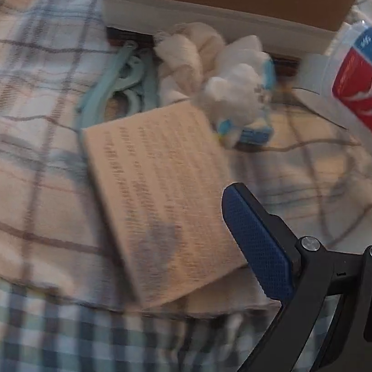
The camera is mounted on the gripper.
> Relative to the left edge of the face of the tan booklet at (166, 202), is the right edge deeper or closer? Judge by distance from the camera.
Deeper
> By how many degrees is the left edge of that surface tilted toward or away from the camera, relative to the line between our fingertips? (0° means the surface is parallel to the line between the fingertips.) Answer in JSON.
{"direction": "toward", "degrees": 1}
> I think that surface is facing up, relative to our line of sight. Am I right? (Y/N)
Y
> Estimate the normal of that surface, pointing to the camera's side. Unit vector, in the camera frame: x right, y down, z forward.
[0.30, -0.22, -0.93]
